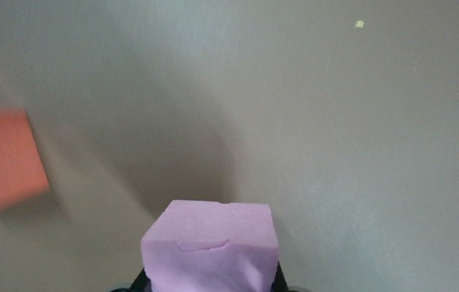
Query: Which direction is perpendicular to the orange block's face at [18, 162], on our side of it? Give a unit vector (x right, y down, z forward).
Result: x=0.99, y=-0.16, z=-0.04
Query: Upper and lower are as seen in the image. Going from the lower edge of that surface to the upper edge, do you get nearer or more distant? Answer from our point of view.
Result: more distant
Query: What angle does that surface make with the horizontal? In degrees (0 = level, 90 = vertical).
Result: 90°
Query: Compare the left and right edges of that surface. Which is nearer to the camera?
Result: left
